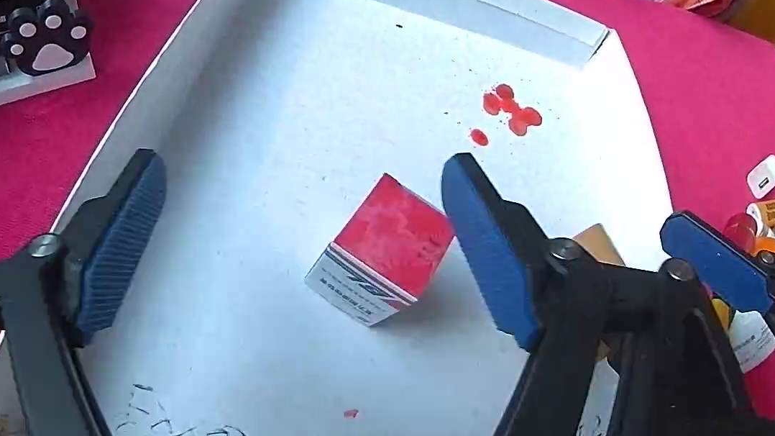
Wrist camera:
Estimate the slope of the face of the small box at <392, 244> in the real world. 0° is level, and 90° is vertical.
10°

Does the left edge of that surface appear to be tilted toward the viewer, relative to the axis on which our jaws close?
yes

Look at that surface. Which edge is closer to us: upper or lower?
lower

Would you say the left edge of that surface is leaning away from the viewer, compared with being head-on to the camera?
no

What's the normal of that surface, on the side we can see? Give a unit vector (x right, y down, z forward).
(0.36, -0.24, -0.90)

